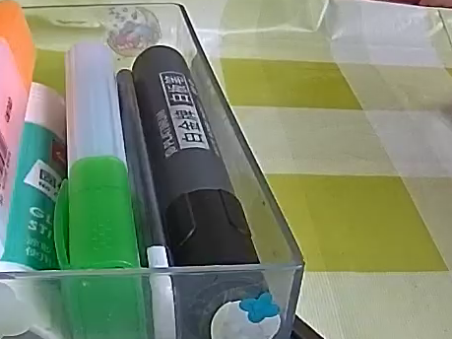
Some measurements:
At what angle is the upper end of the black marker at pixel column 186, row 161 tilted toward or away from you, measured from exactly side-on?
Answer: 58 degrees away
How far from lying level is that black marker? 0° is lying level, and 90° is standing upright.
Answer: 4 degrees
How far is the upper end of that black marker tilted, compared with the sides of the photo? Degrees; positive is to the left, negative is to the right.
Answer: 15
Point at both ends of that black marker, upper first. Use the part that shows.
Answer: column 155, row 46 and column 216, row 276
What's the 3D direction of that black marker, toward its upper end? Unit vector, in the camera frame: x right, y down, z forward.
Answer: x=-0.19, y=-0.55, z=0.82
